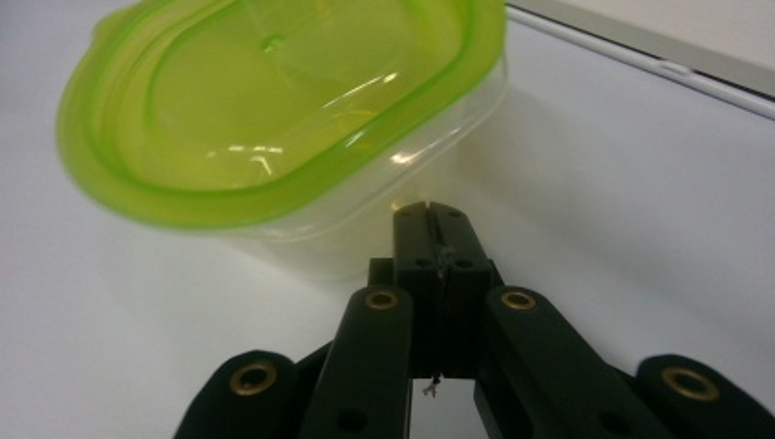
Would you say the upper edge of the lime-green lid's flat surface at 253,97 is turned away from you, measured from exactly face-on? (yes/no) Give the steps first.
Normal (right, down, forward): (-0.14, -0.45, -0.88)
Result: yes
